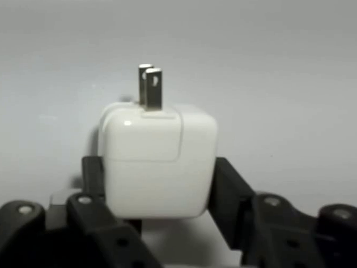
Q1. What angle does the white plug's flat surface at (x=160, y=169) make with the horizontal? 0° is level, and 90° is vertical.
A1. 8 degrees

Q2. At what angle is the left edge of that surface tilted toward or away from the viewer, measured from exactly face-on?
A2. 13 degrees toward the viewer

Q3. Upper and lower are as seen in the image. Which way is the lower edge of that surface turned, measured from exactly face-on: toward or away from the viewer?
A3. away from the viewer

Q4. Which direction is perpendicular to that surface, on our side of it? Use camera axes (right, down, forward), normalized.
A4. x=0.25, y=0.27, z=-0.93

